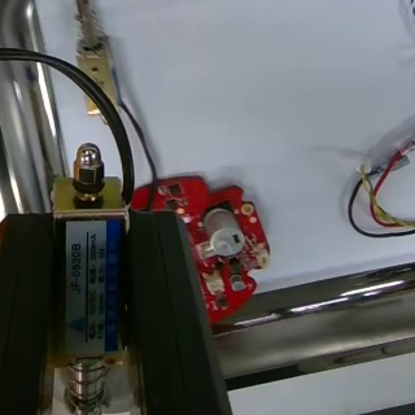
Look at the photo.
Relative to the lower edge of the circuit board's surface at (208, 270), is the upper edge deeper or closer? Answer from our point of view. closer
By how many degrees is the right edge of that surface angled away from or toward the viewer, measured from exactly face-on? away from the viewer by 17°
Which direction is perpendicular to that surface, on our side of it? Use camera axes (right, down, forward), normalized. x=0.24, y=0.54, z=-0.81
